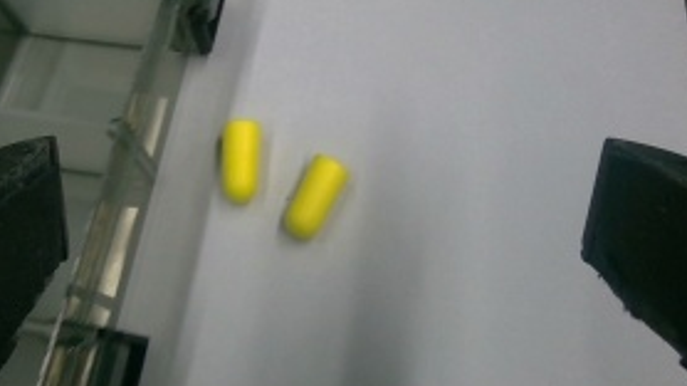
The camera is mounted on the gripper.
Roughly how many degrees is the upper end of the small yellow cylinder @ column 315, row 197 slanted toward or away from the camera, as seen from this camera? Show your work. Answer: Ends: upper column 335, row 159; lower column 294, row 235
Axis, lower to upper (right, down, forward): x=0.46, y=-0.88, z=0.13
Result: 6 deg away
